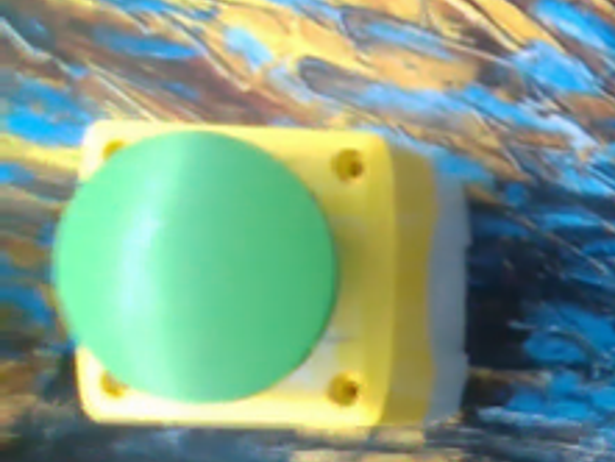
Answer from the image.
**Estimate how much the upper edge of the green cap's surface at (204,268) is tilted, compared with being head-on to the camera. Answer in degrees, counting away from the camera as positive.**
4

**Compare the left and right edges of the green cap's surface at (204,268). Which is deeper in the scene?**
left

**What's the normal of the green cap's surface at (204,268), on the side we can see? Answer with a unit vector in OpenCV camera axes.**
x=-0.35, y=-0.10, z=-0.93

